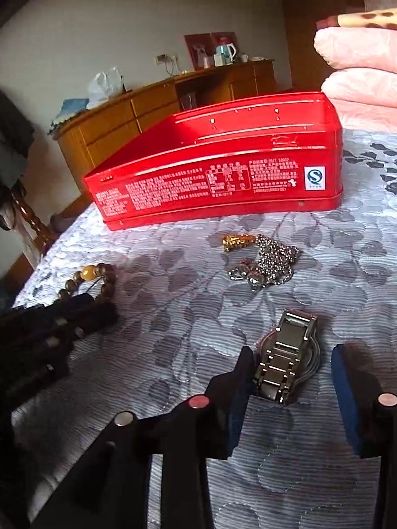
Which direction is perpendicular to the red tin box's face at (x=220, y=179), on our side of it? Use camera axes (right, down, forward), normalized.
[-0.28, 0.71, -0.64]
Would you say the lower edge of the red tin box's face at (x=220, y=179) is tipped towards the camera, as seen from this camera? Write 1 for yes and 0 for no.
0
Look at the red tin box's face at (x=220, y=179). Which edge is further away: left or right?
the left edge
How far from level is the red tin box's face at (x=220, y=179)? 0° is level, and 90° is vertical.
90 degrees
